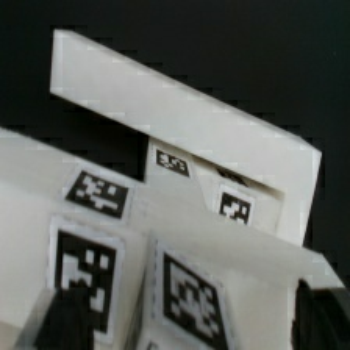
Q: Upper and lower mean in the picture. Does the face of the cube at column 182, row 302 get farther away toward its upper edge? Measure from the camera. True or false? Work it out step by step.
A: Normal (right, down, forward): x=0.41, y=-0.87, z=-0.26
Result: True.
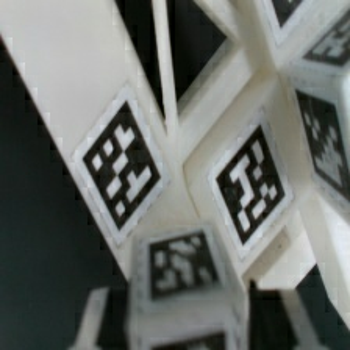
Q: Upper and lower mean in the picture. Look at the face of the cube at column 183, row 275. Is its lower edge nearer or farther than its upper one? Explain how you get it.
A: Normal (right, down, forward): x=-0.08, y=-0.94, z=-0.34
Result: Nearer.
